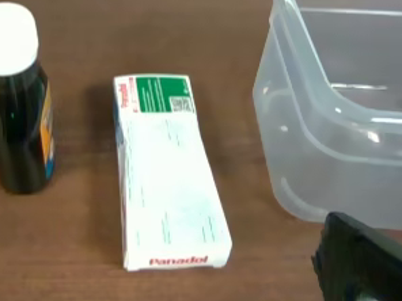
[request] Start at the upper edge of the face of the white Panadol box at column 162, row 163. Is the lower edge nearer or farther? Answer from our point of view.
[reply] nearer
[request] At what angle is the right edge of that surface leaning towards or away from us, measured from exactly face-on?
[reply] away by 7°
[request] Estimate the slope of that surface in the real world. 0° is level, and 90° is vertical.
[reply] 2°
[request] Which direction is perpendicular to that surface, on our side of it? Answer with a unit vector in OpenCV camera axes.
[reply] (0.16, -0.58, -0.80)
